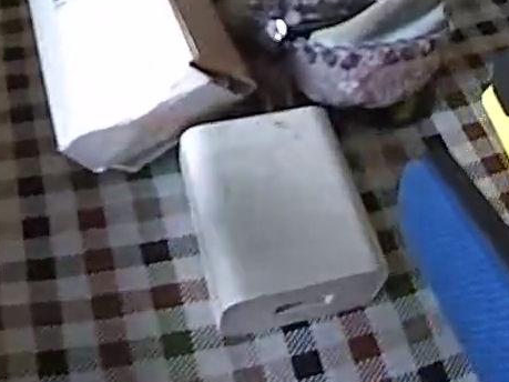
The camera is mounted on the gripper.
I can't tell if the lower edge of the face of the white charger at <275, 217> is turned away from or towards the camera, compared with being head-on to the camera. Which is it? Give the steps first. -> Normal (right, down, forward): [0.07, -0.52, -0.85]
Result: Towards the camera.
